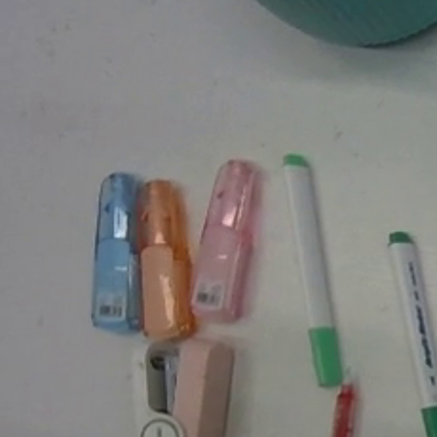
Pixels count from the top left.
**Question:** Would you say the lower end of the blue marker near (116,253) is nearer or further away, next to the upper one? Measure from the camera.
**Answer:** Nearer.

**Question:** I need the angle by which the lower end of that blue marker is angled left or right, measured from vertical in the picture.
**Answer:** Left by 1 degree.

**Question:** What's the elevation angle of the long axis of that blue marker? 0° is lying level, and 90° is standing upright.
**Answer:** 3 degrees.

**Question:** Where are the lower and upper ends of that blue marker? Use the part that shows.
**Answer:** (114,332) and (118,171)

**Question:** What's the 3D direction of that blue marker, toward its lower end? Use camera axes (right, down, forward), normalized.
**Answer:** [-0.08, 0.96, -0.26]

